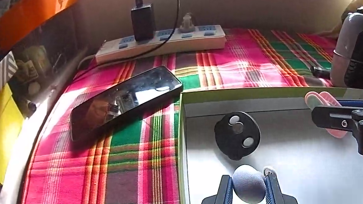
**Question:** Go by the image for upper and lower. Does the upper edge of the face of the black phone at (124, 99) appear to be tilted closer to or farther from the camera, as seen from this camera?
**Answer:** farther from the camera

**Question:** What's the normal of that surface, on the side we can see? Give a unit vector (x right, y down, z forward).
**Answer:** x=-0.13, y=-0.75, z=-0.64

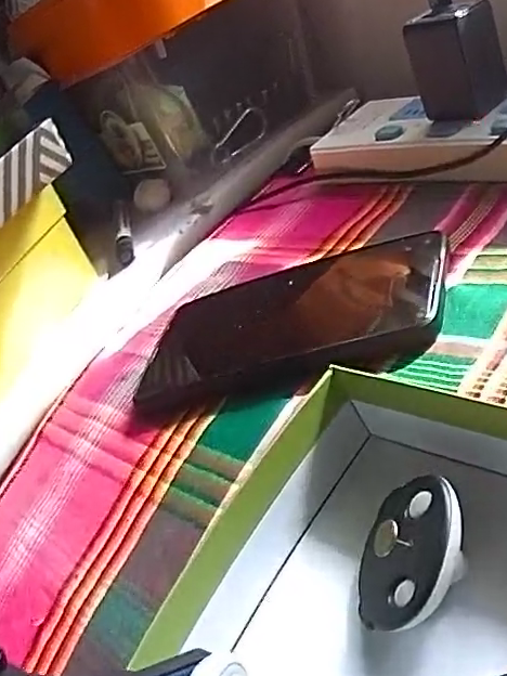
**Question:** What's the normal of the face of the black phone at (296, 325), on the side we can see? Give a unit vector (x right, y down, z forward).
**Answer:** x=-0.48, y=-0.72, z=-0.51

